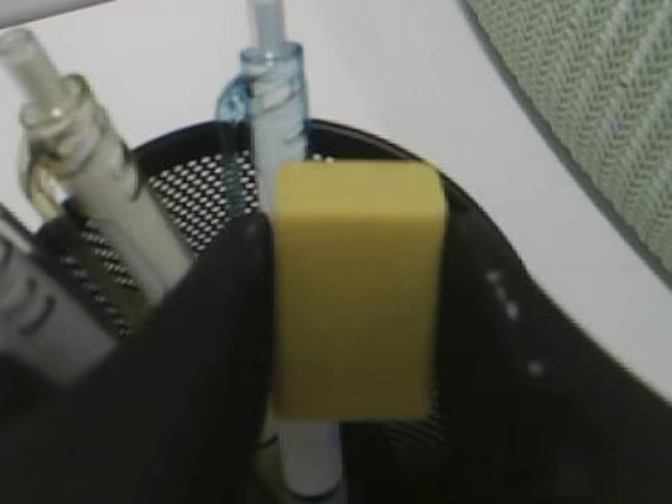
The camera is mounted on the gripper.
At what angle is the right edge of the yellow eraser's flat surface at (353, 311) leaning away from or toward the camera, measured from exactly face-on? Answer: Away from the camera by 2°
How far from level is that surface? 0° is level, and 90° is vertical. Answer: 63°
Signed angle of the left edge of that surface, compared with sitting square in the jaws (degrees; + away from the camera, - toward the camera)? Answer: -1
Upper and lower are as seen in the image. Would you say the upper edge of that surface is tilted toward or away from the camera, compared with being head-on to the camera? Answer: Toward the camera
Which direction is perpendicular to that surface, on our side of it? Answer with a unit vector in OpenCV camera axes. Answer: [0.02, 0.55, -0.84]
